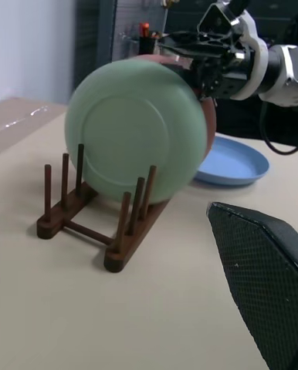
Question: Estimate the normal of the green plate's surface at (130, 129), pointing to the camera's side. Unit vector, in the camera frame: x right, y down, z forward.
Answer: (-0.33, 0.41, -0.85)

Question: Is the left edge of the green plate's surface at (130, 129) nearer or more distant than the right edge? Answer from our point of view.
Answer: more distant

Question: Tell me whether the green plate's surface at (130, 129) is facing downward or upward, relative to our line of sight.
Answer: down

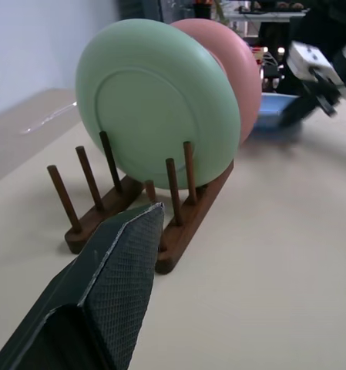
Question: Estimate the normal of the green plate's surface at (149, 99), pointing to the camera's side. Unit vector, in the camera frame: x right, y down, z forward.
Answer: (-0.42, 0.56, -0.71)

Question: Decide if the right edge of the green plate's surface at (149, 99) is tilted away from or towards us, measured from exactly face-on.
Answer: towards

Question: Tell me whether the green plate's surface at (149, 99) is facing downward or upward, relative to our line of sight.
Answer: down

